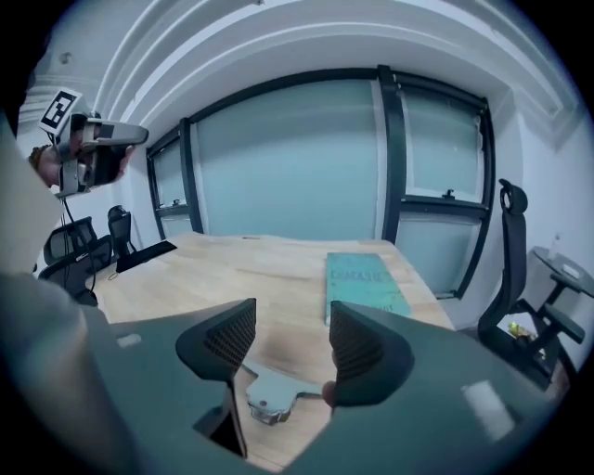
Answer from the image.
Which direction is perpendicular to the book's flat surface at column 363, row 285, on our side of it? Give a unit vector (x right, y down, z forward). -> (-0.06, -0.93, -0.36)
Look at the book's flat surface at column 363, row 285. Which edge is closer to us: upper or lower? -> Lower
